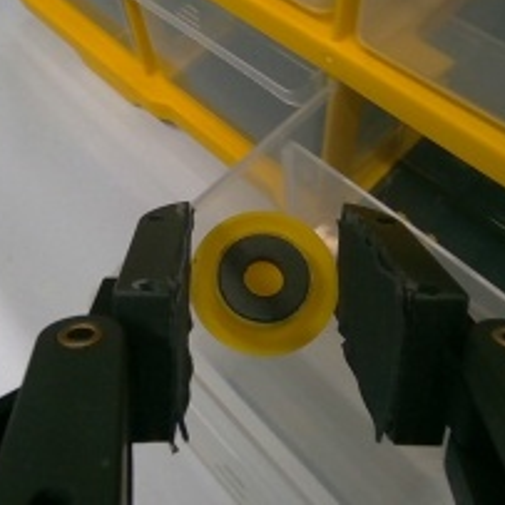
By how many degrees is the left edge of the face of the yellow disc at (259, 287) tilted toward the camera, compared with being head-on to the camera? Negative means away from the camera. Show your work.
Normal (right, down, forward): x=0.04, y=-0.19, z=-0.98
Result: 3
